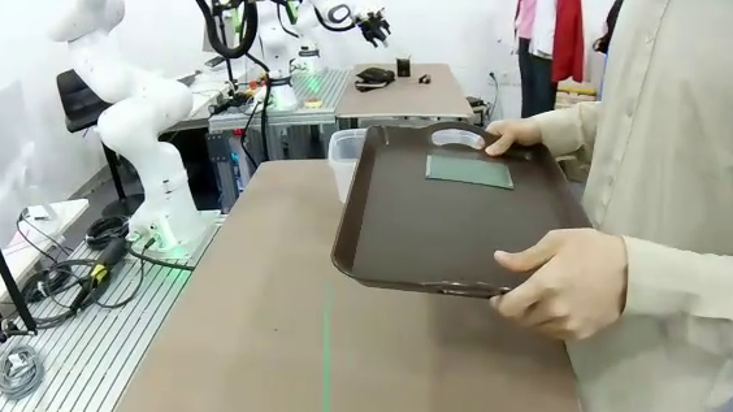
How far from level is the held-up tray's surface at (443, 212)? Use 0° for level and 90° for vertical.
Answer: 5°
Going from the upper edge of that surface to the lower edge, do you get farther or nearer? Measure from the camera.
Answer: nearer
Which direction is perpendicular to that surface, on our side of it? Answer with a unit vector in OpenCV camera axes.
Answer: x=0.02, y=-0.86, z=-0.52
